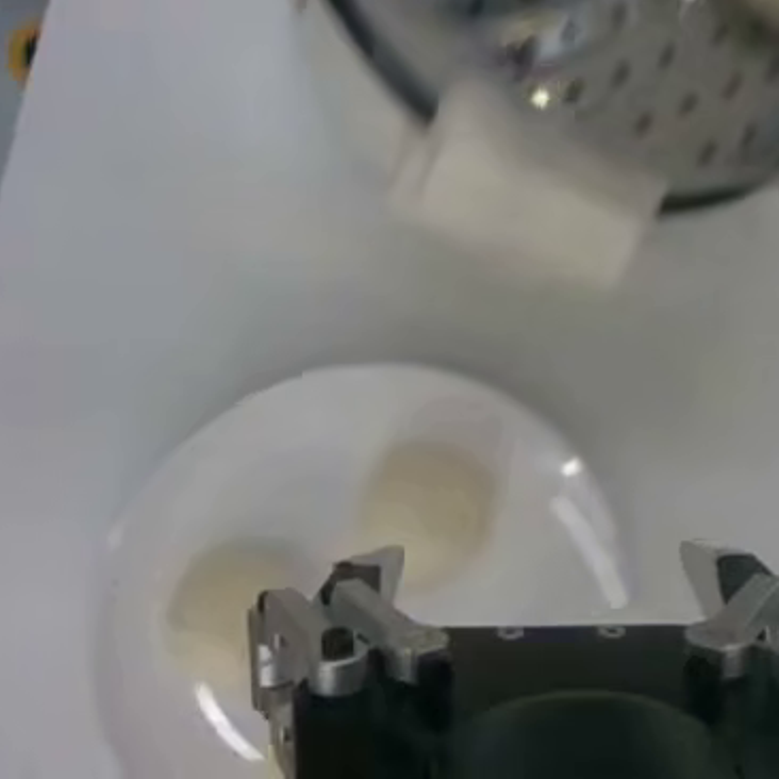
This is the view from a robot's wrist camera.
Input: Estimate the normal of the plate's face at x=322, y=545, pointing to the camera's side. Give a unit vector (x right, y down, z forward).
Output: x=0.07, y=0.07, z=-1.00
